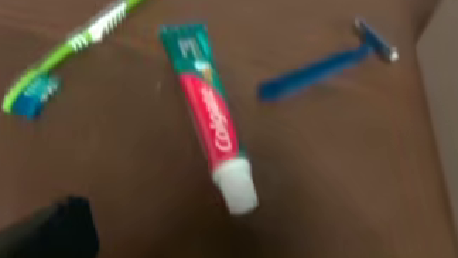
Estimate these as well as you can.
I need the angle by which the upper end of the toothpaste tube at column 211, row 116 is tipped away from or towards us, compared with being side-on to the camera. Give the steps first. Ends: upper column 178, row 22; lower column 245, row 213
Axis, lower to upper (right, down, forward): (-0.30, -0.78, 0.55)
Result: 37 degrees away
